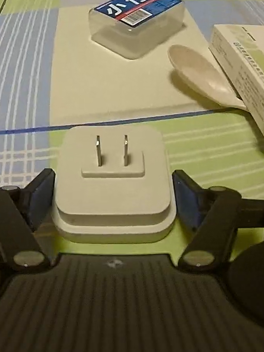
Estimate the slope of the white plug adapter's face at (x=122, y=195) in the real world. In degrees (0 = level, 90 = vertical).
2 degrees
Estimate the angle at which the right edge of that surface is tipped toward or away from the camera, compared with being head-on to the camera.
away by 2 degrees
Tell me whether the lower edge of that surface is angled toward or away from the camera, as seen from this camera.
toward
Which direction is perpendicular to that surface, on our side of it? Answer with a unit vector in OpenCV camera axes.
(0.06, -0.51, -0.86)
